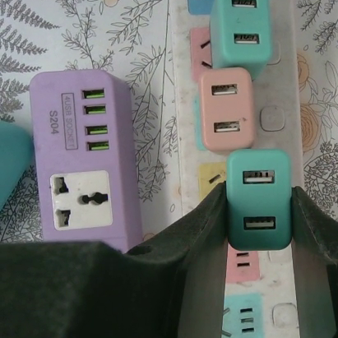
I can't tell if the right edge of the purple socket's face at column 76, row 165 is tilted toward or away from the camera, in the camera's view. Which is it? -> Toward.
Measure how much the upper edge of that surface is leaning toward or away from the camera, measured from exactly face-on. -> Toward by 3°.
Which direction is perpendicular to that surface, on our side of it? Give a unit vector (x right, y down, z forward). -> [-0.18, 0.06, -0.98]
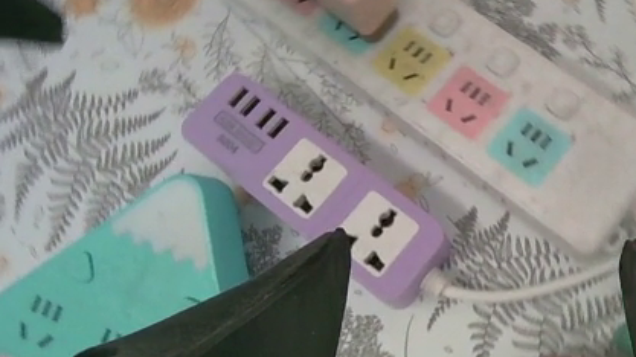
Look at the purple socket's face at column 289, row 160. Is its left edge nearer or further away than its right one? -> Further away.
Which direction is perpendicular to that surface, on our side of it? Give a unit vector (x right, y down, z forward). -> [-0.29, -0.32, -0.90]
